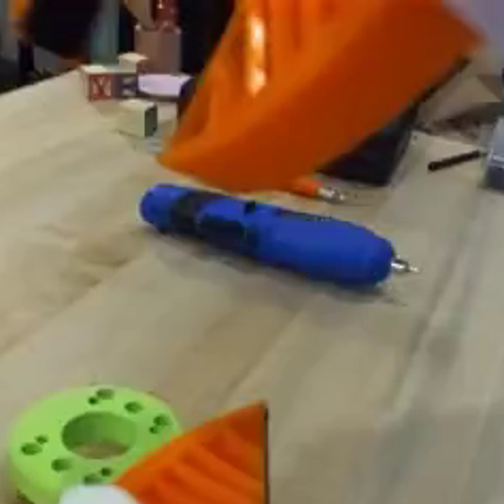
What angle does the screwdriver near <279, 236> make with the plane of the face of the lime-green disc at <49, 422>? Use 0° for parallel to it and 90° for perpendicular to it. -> 1 degree
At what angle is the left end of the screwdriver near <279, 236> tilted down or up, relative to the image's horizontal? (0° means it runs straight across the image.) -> up by 15 degrees
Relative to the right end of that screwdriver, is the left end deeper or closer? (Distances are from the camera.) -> deeper
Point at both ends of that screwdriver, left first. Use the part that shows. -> <141, 201> and <415, 272>
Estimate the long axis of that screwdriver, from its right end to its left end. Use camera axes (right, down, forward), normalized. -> [-0.91, -0.24, 0.33]
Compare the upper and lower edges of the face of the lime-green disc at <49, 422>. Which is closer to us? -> lower
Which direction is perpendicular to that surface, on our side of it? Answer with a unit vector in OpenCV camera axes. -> [0.10, -0.90, -0.43]
